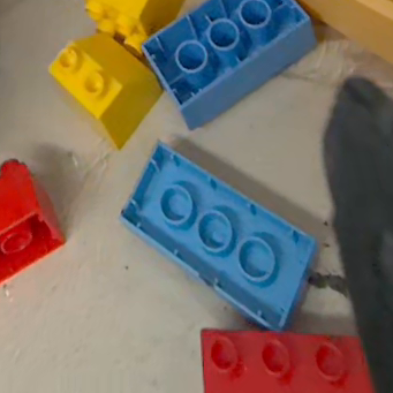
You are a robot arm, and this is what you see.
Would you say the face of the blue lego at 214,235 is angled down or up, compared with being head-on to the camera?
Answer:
up
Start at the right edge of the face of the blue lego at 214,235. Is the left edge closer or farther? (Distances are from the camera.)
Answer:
farther
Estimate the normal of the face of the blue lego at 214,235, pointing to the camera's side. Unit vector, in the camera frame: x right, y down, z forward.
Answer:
x=-0.22, y=-0.31, z=-0.92
